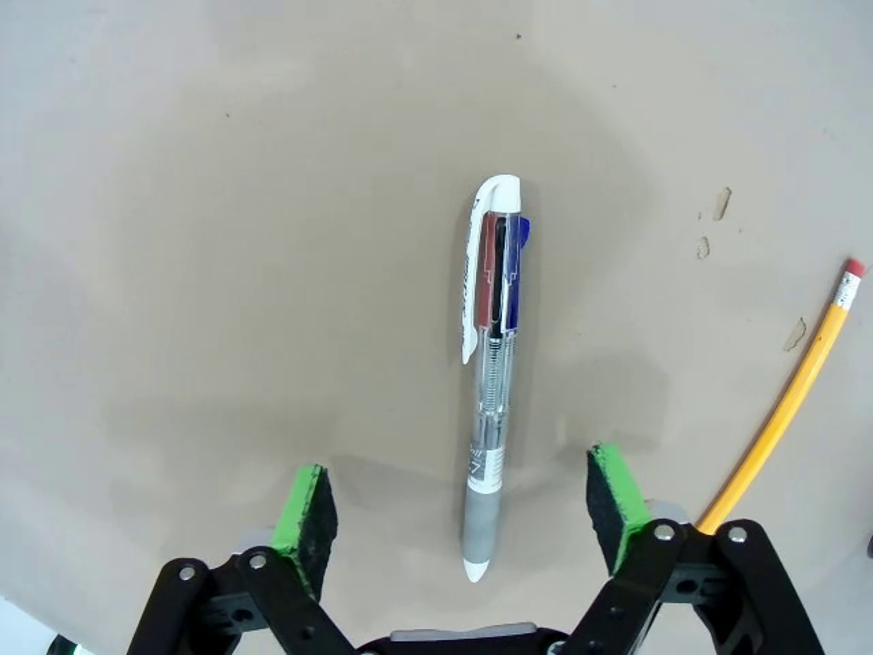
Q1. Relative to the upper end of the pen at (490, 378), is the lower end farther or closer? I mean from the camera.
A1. Farther

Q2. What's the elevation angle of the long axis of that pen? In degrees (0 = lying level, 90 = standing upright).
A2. 1 deg

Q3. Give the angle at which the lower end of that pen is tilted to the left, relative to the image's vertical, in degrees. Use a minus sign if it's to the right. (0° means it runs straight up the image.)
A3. 3

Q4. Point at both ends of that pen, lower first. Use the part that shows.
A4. (477, 582) and (496, 174)

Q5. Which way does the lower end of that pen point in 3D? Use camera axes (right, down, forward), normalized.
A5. x=0.01, y=0.93, z=0.37

